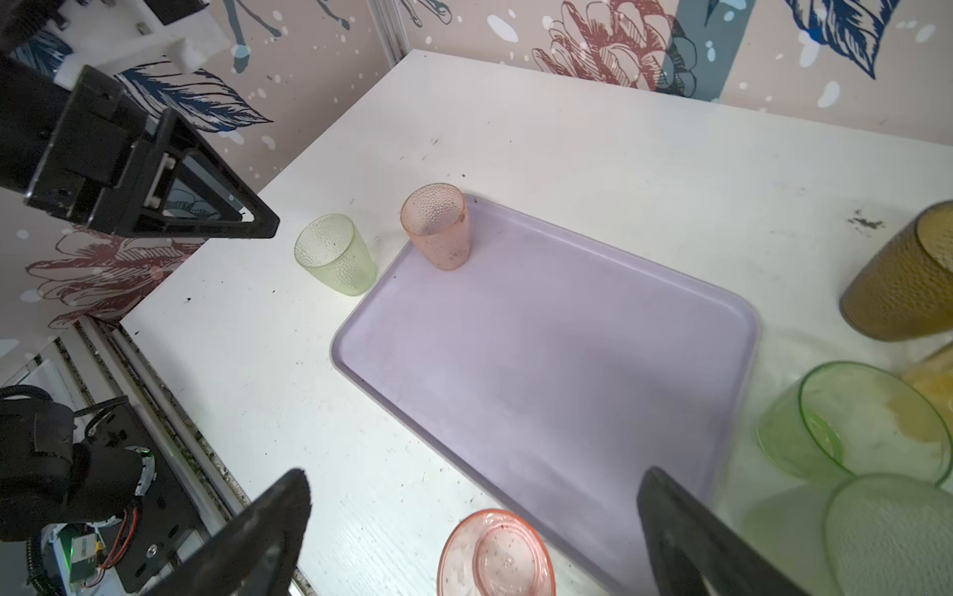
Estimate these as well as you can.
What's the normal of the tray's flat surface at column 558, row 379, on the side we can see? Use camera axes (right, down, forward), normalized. x=-0.19, y=-0.49, z=-0.85
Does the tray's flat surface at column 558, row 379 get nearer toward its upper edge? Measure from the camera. no
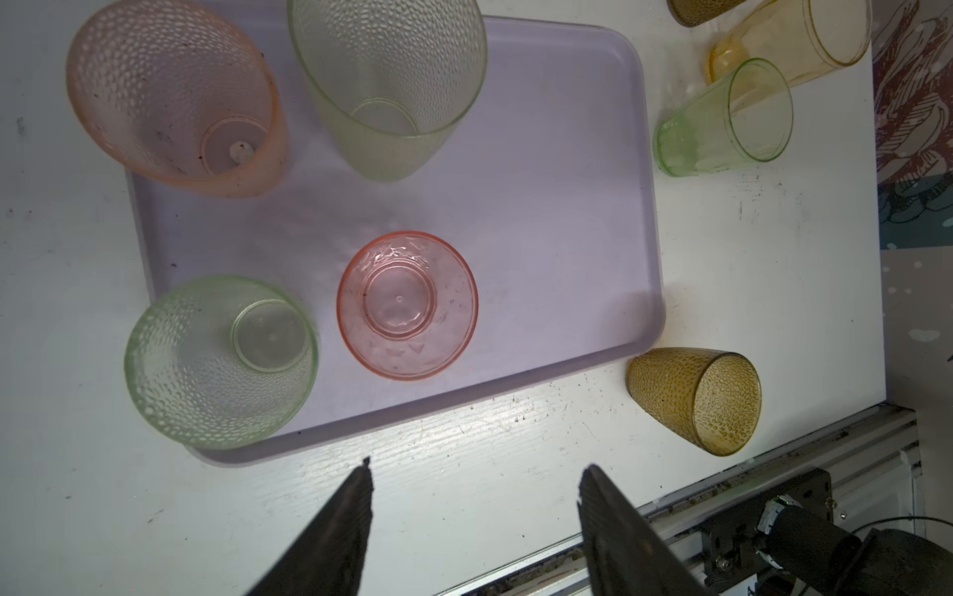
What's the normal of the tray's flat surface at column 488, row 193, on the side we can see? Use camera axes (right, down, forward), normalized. x=0.31, y=0.05, z=-0.95
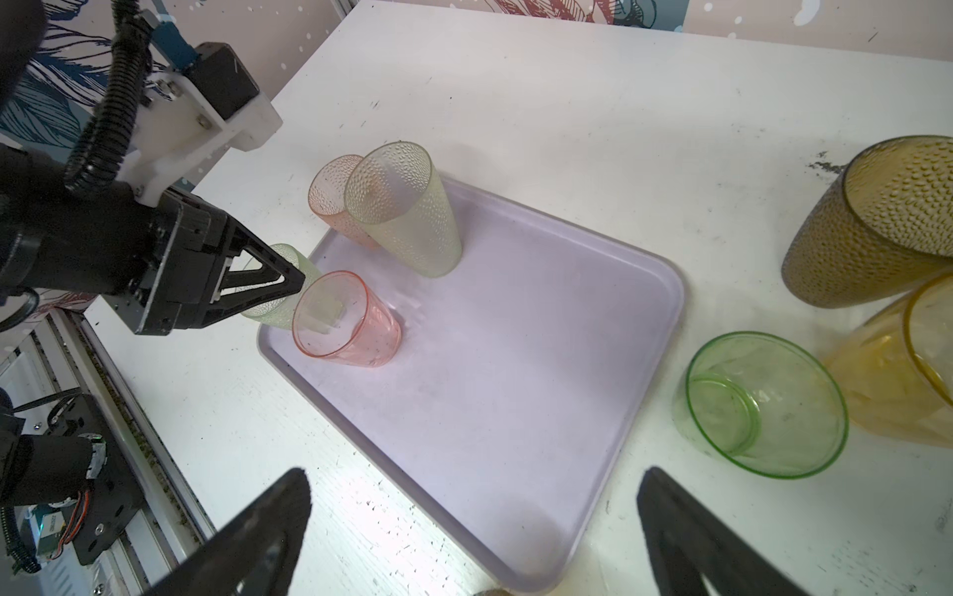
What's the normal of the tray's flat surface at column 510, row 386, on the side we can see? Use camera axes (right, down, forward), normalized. x=-0.27, y=-0.39, z=-0.88
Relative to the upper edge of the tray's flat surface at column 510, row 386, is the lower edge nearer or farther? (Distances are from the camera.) nearer
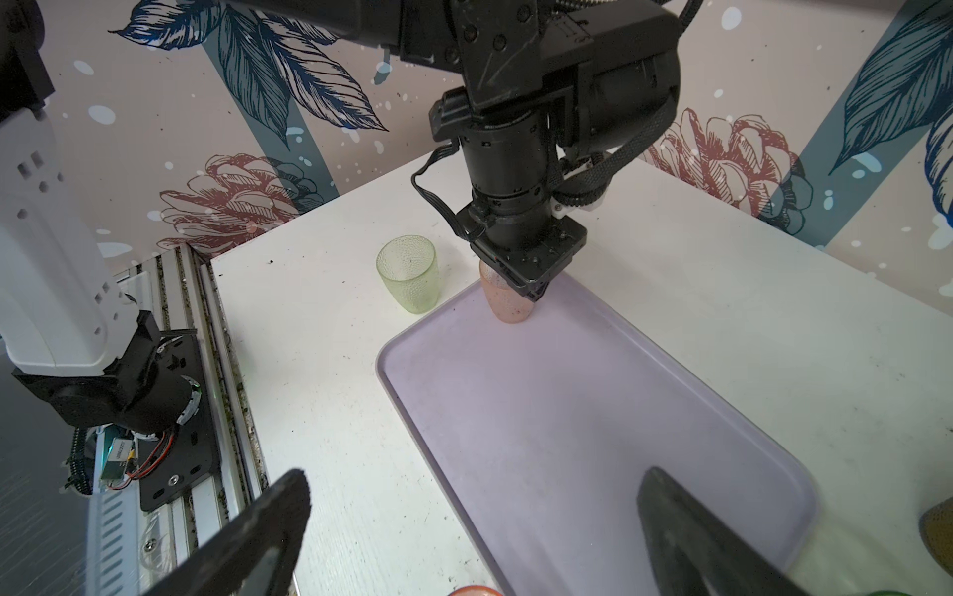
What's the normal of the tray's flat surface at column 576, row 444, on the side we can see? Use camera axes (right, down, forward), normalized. x=-0.09, y=-0.60, z=-0.79
